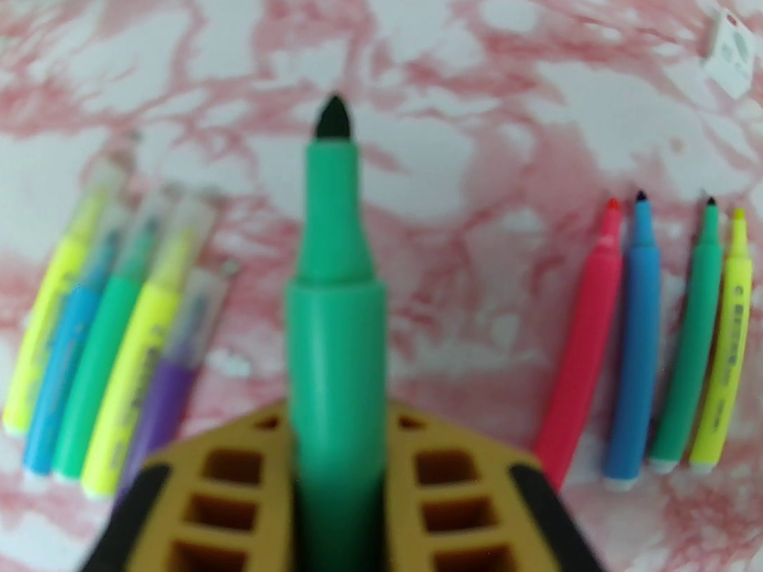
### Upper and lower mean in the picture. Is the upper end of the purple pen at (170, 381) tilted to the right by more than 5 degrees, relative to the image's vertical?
yes

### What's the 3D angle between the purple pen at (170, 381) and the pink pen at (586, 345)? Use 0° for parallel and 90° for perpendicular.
3 degrees

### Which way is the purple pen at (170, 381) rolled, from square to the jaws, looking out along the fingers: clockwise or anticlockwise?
clockwise

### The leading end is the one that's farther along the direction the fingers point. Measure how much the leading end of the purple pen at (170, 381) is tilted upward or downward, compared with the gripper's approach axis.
43 degrees up

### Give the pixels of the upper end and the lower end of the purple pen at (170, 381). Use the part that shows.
(224, 256) and (124, 503)

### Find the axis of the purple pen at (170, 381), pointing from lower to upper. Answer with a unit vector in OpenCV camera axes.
(0.35, -0.92, 0.17)

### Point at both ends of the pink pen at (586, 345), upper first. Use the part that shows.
(613, 198) and (539, 485)

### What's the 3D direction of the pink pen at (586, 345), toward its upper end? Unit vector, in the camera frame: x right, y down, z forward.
(0.31, -0.94, 0.14)

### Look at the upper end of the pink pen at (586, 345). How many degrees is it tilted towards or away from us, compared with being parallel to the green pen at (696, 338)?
0 degrees

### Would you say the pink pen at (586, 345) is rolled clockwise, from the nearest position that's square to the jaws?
yes

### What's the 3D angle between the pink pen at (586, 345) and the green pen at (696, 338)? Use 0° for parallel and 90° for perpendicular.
1 degree

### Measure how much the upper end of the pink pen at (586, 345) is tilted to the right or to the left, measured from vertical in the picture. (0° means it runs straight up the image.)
15 degrees right

